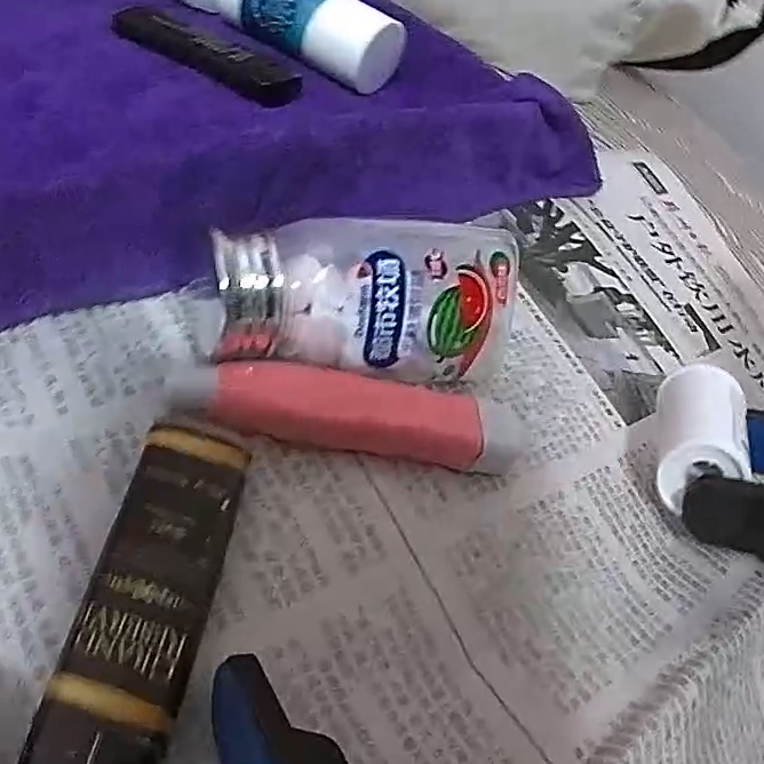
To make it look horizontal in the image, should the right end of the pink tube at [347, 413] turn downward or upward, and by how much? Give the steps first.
Ends: right [527, 450]; left [165, 382]
Result: turn it upward by 11°
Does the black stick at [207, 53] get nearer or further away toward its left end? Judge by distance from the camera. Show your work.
Ends: left [115, 12]; right [297, 98]
Axis, right to left (right, down, forward): [-0.78, -0.62, 0.12]
Result: further away
